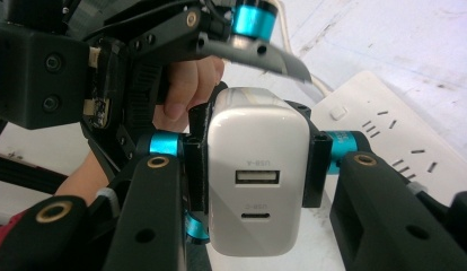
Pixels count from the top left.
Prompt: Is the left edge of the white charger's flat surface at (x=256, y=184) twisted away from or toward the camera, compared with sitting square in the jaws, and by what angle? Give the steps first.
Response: Normal (right, down, forward): [0.01, 0.26, -0.96]
Line between the fingertips: [1.00, 0.01, 0.03]
Result: Away from the camera by 1°.

